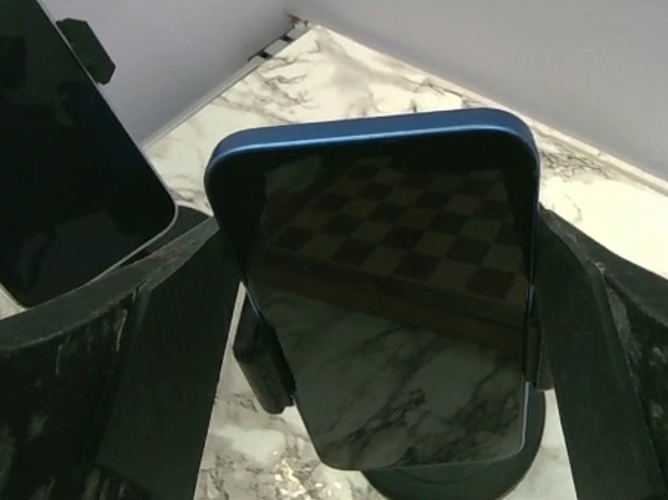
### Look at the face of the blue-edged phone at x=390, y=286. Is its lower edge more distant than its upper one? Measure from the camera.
Yes

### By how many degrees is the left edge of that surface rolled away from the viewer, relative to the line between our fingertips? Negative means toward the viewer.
0

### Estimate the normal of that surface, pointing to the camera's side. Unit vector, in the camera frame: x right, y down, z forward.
x=-0.10, y=0.72, z=-0.69

